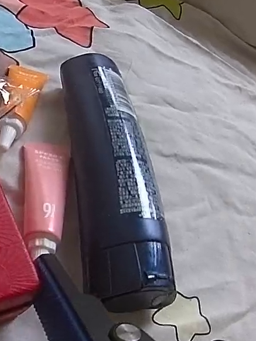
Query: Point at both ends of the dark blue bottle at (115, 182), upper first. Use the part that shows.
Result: (84, 54) and (129, 312)
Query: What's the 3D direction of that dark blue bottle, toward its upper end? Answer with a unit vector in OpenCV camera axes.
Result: x=-0.18, y=-0.81, z=0.56
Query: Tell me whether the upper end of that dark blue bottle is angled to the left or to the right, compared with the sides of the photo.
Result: left
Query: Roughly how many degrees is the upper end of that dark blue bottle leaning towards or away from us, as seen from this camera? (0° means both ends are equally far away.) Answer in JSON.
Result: {"direction": "away", "degrees": 38}
